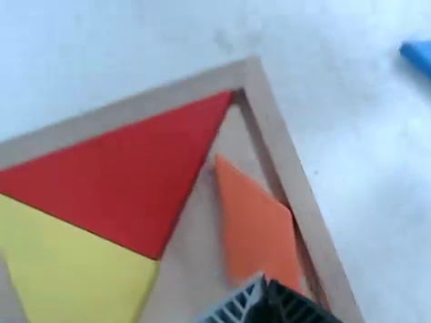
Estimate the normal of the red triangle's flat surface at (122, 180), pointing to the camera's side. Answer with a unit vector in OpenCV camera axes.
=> x=-0.10, y=-0.20, z=-0.97
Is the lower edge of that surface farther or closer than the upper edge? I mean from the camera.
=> closer
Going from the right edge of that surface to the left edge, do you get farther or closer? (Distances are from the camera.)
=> farther
